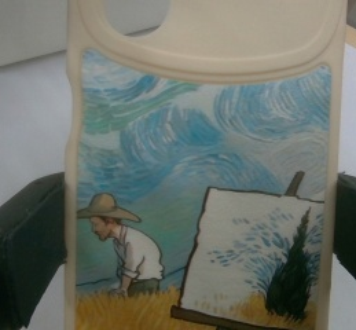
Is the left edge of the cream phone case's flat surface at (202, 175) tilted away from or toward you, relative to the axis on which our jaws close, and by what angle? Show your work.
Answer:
Normal (right, down, forward): x=0.05, y=0.00, z=-1.00
Line between the fingertips: x=1.00, y=0.01, z=0.03
Result: 1 degree toward me
